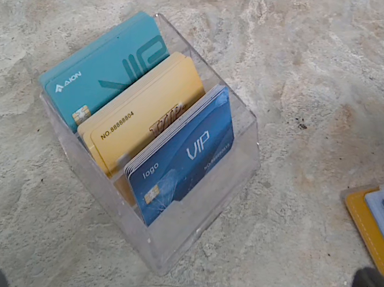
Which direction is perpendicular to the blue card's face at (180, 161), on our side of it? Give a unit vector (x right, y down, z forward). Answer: [0.70, 0.44, -0.57]
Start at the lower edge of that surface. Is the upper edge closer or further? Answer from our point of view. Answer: closer
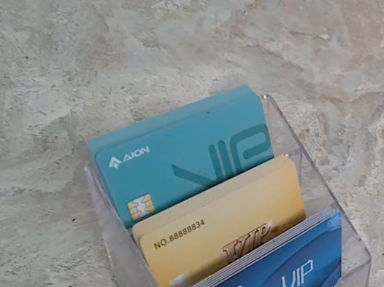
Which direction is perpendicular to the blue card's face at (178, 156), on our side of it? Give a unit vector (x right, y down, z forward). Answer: [0.45, 0.09, -0.89]
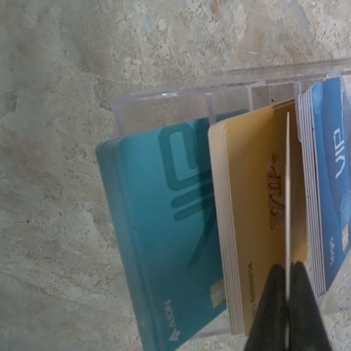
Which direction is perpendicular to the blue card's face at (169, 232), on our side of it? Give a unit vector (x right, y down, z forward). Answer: [0.33, 0.24, -0.91]
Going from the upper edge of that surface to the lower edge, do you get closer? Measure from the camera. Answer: no
